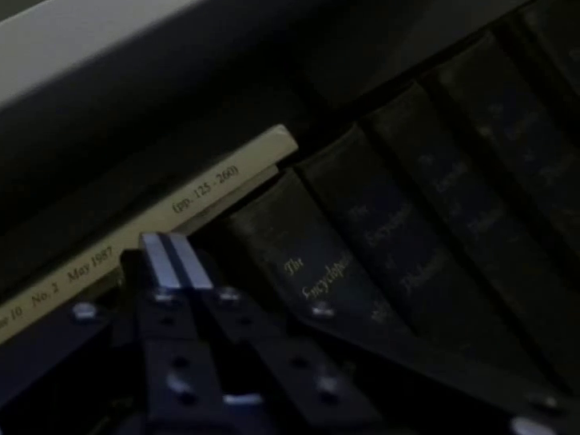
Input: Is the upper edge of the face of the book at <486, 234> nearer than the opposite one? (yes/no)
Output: no
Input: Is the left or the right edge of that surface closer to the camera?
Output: left
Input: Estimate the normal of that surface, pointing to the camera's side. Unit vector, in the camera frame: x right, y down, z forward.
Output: (0.56, -0.19, -0.81)
